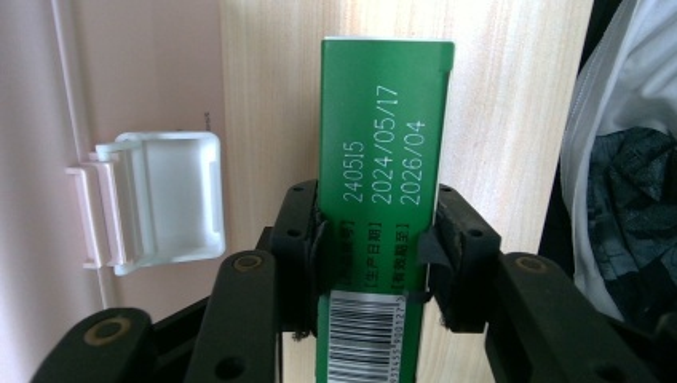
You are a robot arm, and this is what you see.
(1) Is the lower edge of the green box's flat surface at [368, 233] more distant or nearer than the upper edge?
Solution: More distant
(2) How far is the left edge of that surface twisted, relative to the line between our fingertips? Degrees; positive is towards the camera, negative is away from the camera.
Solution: -4
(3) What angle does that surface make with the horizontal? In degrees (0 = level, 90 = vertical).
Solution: 2°
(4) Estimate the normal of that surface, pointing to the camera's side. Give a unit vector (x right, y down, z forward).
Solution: x=-0.06, y=0.21, z=-0.98
